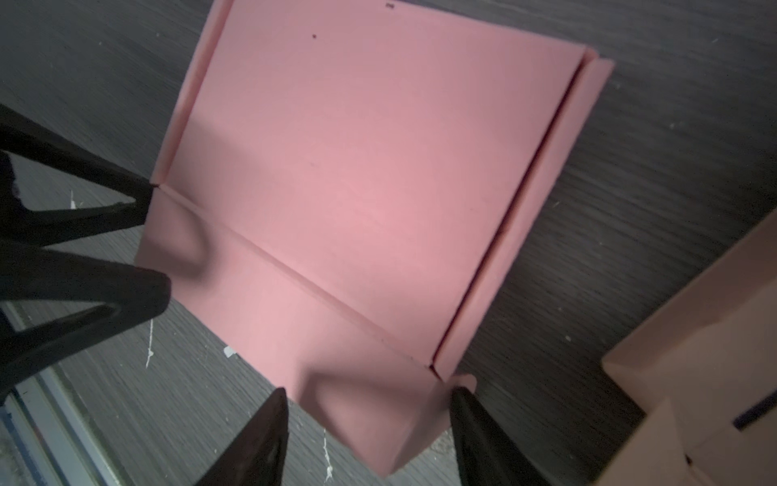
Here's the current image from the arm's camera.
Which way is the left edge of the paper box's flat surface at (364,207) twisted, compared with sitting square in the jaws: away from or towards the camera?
Away.
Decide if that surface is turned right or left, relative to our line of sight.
Left.
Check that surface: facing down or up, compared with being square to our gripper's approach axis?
Up.
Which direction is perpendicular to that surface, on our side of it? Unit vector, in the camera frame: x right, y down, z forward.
[-0.26, -0.07, -0.96]
